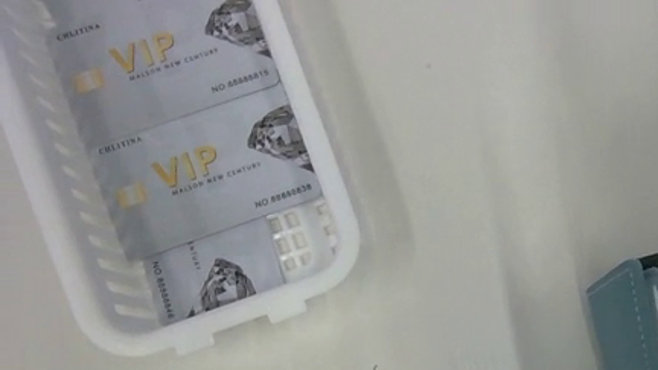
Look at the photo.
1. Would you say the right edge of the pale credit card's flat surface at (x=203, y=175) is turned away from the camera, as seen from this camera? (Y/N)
N
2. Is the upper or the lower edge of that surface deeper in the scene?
The upper edge.
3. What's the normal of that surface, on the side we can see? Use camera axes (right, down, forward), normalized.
[-0.17, -0.33, -0.93]
